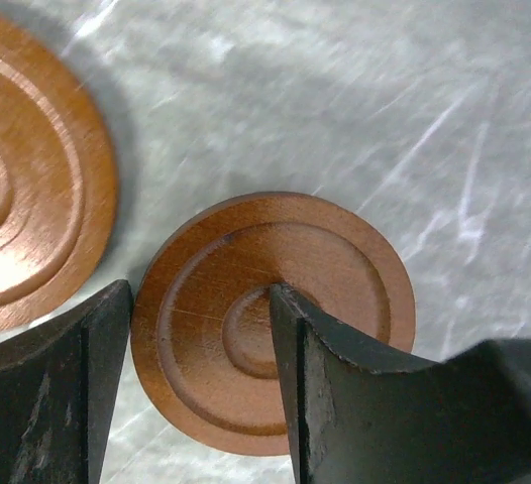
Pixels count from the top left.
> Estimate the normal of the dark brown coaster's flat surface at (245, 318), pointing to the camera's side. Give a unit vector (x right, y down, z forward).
x=0.20, y=0.24, z=-0.95
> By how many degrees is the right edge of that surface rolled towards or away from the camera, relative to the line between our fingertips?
4° away
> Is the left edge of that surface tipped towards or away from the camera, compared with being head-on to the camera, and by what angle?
9° towards
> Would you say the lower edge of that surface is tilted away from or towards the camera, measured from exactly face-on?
away
